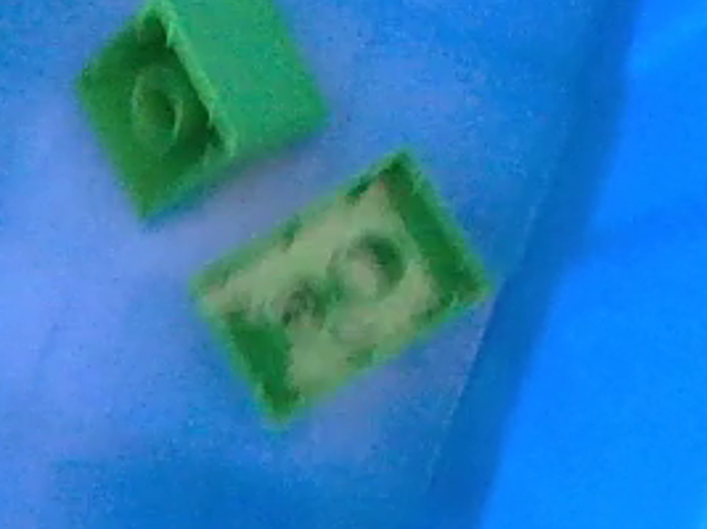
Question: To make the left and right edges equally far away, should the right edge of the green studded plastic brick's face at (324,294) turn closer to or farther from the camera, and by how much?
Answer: turn it 4 degrees closer to the camera

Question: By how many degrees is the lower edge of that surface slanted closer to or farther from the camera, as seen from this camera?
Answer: 3 degrees farther

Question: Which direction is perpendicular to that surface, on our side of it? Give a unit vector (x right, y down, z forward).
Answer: x=0.09, y=0.03, z=-1.00

